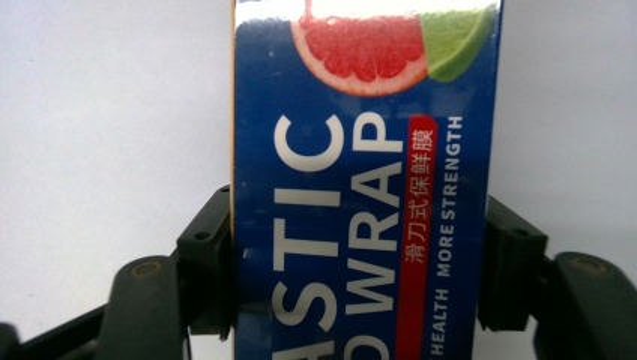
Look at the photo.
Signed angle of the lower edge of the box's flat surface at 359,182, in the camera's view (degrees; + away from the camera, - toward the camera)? 7
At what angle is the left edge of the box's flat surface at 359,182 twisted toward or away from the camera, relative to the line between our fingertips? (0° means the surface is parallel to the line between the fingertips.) away from the camera by 8°
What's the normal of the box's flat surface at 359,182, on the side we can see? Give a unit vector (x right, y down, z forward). x=-0.14, y=0.11, z=-0.98
